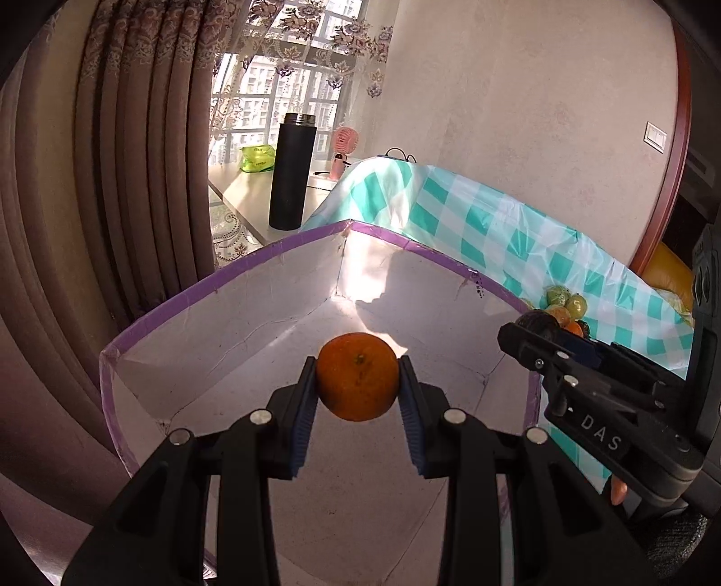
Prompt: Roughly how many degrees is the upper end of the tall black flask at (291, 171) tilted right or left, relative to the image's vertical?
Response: 7° right

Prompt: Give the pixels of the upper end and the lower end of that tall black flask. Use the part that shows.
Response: (300, 113) and (285, 230)

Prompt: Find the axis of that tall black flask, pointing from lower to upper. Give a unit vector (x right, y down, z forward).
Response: x=0.17, y=-0.87, z=-0.46

